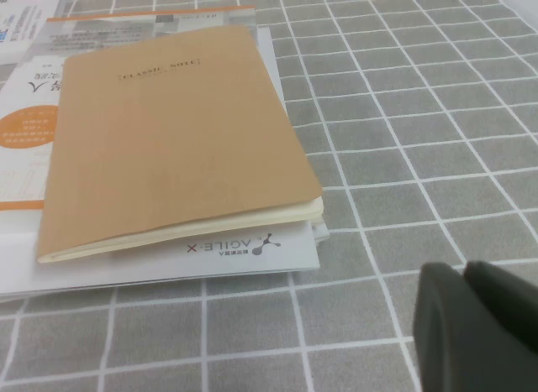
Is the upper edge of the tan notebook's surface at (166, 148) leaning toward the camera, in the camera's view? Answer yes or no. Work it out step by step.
Normal (right, down, forward): [-0.09, -0.72, -0.68]
Result: no
